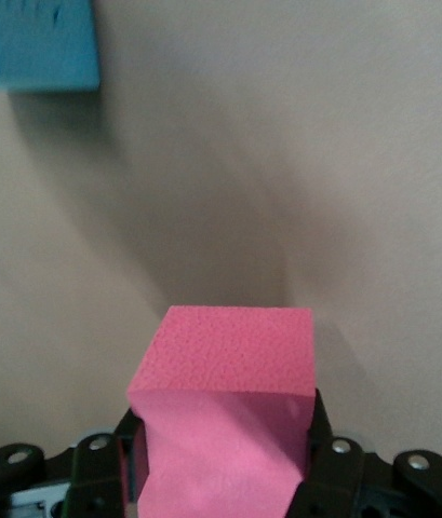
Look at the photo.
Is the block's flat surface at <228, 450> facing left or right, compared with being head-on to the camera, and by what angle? Left by 11 degrees
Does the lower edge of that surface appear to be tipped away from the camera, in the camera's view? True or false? True
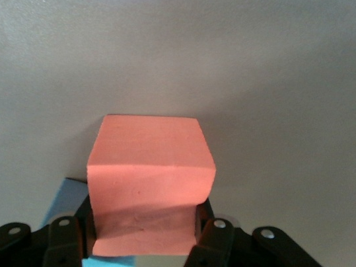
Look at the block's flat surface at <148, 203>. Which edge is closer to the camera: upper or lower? Upper
